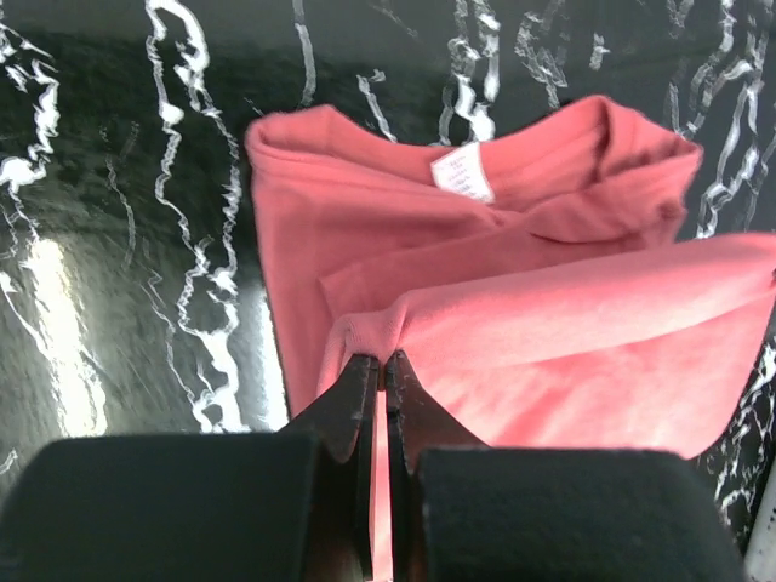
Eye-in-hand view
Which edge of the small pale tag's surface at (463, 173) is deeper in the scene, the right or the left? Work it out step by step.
Normal (right, down, forward): [0.44, 0.06, -0.90]
Result: the right edge
